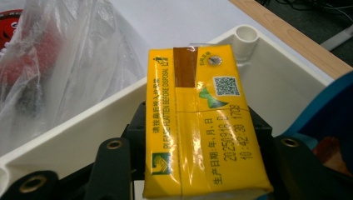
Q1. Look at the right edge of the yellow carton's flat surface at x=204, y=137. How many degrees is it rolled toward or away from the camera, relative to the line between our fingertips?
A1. Toward by 4 degrees

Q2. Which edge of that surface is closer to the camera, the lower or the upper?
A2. Lower

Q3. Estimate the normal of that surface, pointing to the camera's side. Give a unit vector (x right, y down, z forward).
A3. x=-0.06, y=-0.50, z=-0.86

